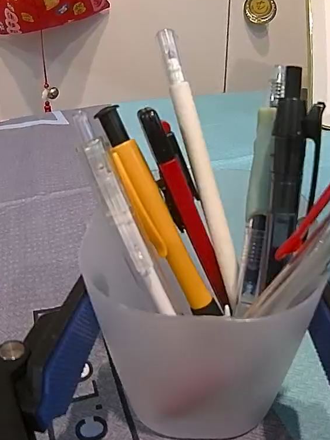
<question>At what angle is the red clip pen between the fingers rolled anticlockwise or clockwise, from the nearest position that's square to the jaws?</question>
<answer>anticlockwise by 21 deg</answer>
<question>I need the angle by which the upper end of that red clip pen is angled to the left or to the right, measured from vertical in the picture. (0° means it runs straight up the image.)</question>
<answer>left by 22 deg</answer>
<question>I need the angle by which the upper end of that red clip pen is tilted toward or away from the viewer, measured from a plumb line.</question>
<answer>away by 25 deg</answer>
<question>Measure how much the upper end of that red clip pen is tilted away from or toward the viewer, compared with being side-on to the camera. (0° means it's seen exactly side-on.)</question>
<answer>toward by 11 deg</answer>
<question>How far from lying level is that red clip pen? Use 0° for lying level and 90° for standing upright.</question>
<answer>57 deg</answer>
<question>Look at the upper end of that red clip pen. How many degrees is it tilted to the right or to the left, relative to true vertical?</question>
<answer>left by 25 deg</answer>
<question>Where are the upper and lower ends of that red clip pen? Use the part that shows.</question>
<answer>(x=148, y=106) and (x=227, y=306)</answer>
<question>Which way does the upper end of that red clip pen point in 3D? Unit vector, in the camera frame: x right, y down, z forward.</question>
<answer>x=-0.37, y=-0.91, z=-0.18</answer>
